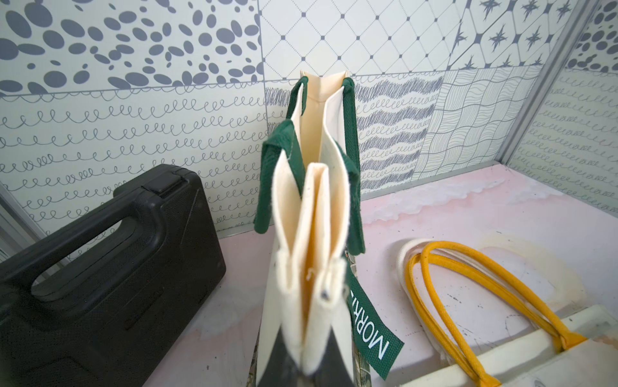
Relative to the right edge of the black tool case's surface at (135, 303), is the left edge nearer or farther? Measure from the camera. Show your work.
Normal (right, down, forward): (0.94, 0.23, -0.27)
Result: Nearer
